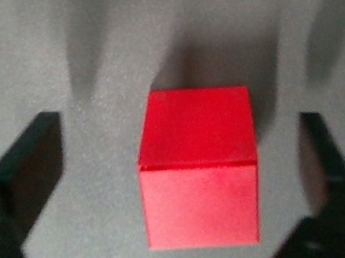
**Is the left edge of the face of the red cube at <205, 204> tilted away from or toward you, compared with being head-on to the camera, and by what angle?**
0 deg

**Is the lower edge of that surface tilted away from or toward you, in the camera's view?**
Away from me

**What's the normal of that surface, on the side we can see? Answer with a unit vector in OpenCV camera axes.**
(-0.06, 0.58, -0.81)

